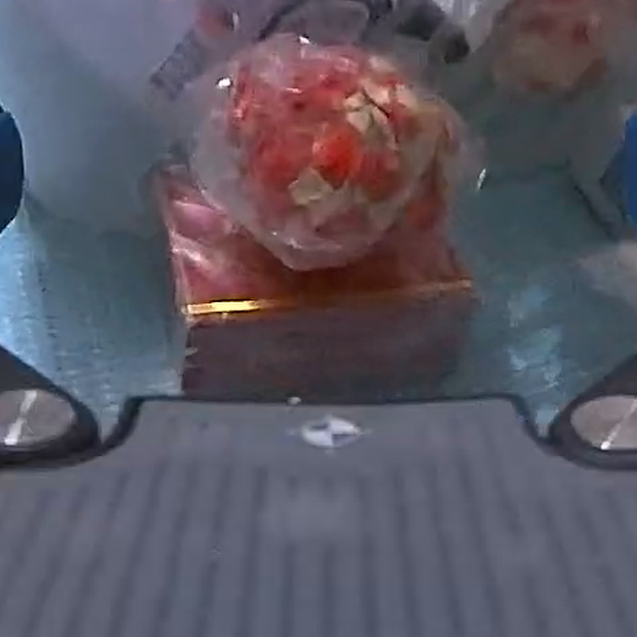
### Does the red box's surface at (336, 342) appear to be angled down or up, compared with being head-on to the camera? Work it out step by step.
Normal (right, down, forward): [0.15, 0.76, -0.63]
Result: Down

